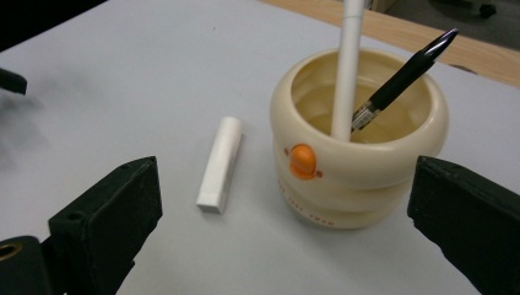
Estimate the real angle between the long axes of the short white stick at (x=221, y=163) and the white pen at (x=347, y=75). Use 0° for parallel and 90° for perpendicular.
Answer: 33 degrees
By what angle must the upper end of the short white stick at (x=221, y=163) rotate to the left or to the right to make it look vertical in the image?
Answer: turn it to the left by 15 degrees
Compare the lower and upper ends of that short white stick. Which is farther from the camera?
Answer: the upper end
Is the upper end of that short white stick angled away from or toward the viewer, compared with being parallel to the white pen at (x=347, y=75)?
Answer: away from the viewer
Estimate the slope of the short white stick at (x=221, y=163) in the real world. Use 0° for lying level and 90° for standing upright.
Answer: 3 degrees
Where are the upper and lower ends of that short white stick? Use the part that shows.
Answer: (x=233, y=117) and (x=208, y=211)
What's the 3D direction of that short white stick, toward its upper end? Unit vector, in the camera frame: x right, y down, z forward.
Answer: (0.16, -0.84, 0.52)
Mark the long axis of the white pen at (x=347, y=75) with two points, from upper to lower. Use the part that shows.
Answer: (x=353, y=0) and (x=341, y=141)
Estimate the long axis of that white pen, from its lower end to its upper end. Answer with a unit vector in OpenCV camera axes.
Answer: (0.08, -1.00, -0.02)
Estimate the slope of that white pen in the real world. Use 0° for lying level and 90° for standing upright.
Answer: 36 degrees
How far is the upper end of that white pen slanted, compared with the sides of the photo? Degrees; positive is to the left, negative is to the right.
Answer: -5
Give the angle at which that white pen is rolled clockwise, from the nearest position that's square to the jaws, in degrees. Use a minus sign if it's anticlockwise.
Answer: 5
